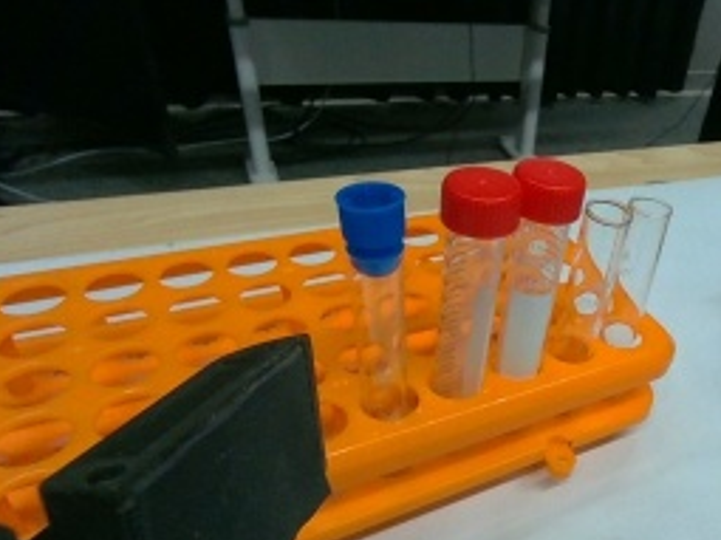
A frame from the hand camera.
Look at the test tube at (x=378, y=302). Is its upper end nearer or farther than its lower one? Nearer.
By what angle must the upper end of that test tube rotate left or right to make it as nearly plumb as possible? Turn it 1 degree right.
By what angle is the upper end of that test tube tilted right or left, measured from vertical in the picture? 4 degrees left.
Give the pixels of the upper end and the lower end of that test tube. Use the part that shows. (x=371, y=182) and (x=386, y=420)
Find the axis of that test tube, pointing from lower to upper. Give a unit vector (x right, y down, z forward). x=-0.05, y=-0.78, z=-0.62
